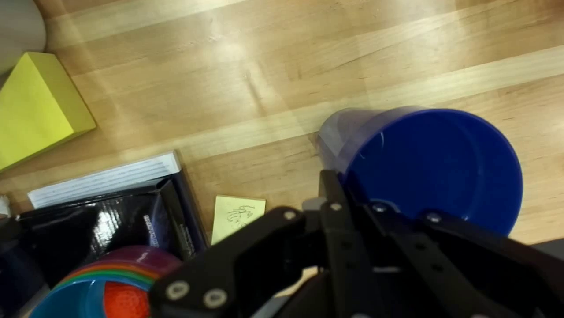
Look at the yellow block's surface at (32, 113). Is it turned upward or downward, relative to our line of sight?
downward
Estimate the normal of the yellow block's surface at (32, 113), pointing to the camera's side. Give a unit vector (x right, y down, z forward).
(0.02, 0.25, -0.97)
